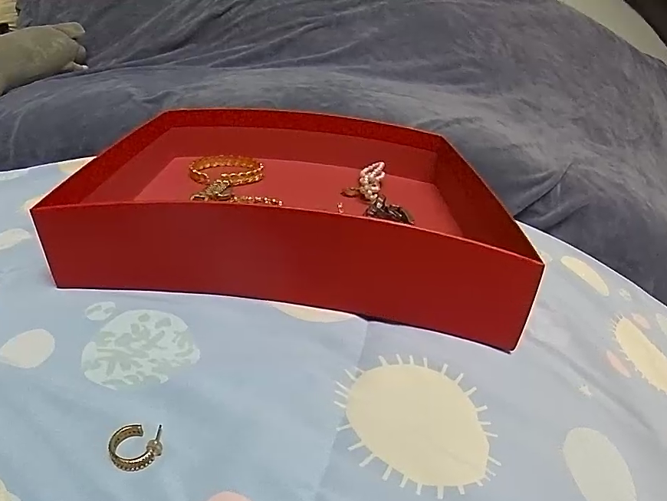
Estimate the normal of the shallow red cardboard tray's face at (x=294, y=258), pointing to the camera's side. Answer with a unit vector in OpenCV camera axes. (-0.03, 0.46, -0.89)
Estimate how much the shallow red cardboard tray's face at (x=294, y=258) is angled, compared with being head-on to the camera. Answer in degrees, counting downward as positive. 28
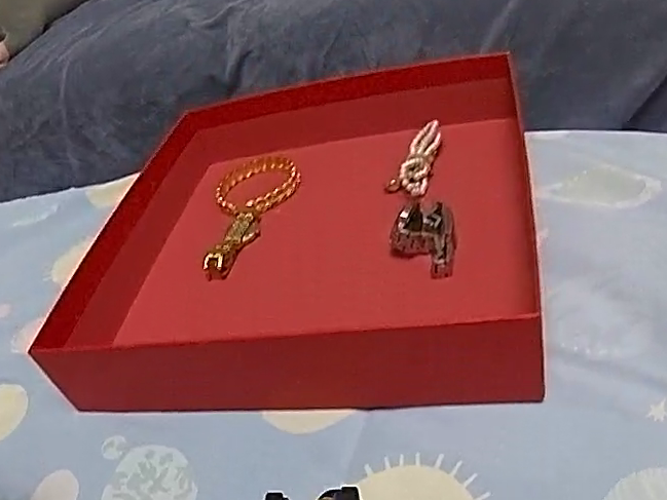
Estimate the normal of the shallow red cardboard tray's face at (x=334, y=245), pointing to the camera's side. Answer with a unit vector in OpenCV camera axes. (-0.28, -0.74, -0.61)
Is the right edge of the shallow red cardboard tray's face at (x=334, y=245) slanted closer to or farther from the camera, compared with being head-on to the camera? Closer
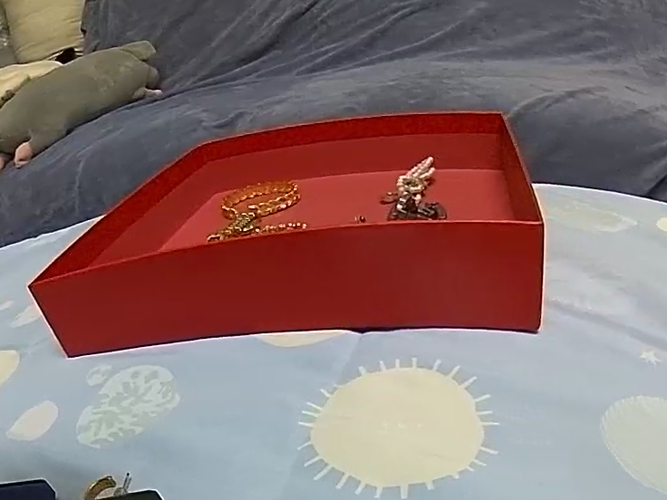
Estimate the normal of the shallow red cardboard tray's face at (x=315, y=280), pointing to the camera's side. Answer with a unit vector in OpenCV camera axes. (-0.18, 0.44, -0.88)
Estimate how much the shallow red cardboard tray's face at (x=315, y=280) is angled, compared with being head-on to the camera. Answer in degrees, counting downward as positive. 30
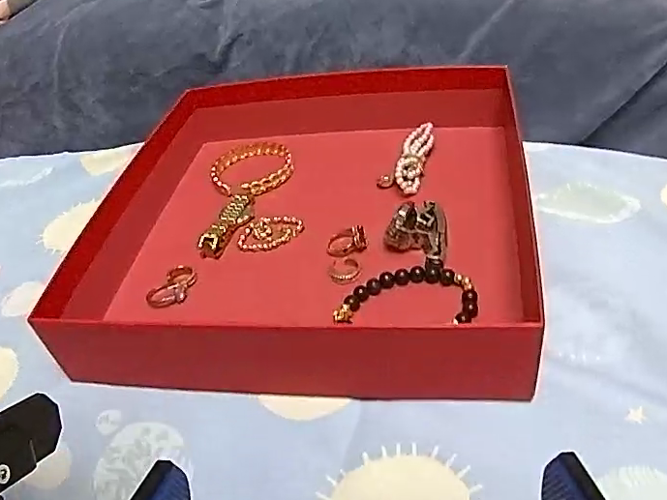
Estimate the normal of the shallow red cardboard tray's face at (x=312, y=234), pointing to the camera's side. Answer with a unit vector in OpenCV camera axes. (-0.16, -0.74, -0.65)
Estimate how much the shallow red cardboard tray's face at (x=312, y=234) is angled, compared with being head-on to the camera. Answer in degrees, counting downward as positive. -50
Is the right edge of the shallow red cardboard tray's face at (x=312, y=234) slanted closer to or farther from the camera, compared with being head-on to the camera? Closer
